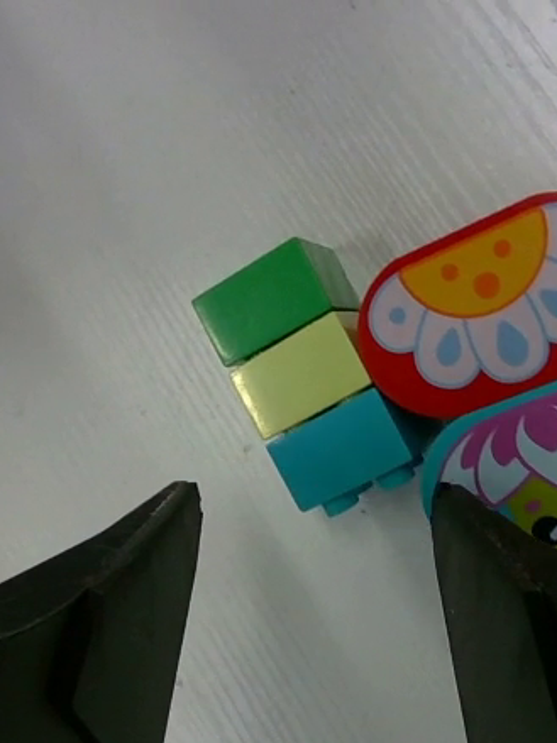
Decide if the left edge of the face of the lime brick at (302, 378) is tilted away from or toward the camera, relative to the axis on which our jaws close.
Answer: away from the camera
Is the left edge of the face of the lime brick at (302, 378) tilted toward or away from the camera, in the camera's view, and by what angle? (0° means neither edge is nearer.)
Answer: 18 degrees away from the camera
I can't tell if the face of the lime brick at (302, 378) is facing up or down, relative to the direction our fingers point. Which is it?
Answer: up
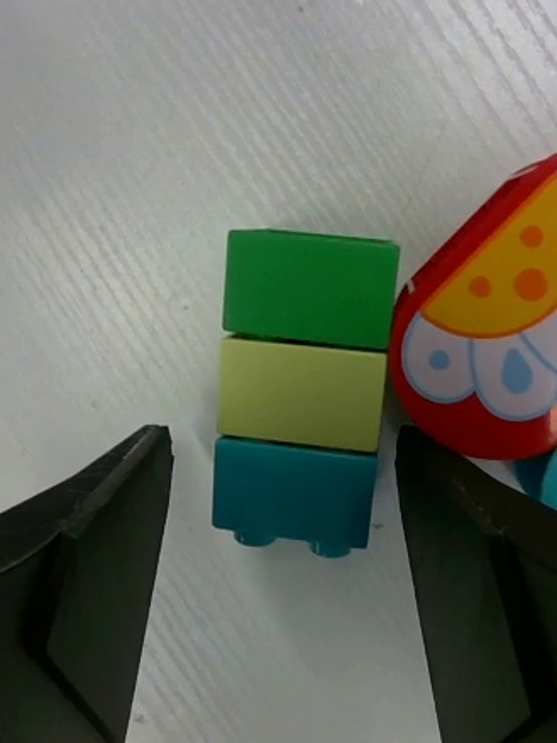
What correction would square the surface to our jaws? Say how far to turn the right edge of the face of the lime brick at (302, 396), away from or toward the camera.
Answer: turn it 9 degrees away from the camera
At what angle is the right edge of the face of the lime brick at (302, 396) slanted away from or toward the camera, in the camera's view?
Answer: 9 degrees toward the camera
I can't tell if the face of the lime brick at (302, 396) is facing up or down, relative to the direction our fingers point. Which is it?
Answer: up
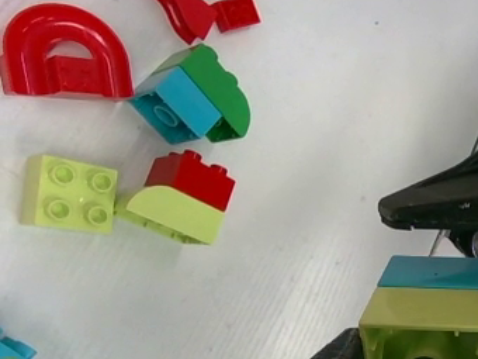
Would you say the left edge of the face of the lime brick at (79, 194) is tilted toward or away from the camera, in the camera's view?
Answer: toward the camera
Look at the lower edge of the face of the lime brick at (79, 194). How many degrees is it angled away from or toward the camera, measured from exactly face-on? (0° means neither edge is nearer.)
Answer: 0 degrees
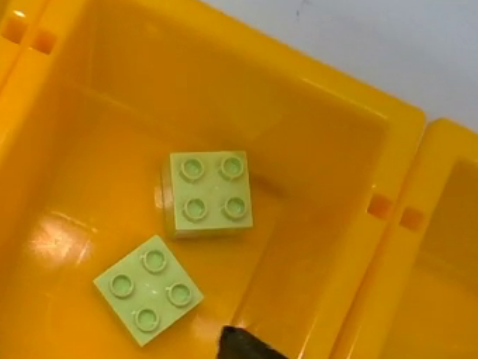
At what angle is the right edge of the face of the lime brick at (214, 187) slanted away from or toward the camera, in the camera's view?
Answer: 15 degrees away from the camera
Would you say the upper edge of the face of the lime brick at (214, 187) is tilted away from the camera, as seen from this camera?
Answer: yes
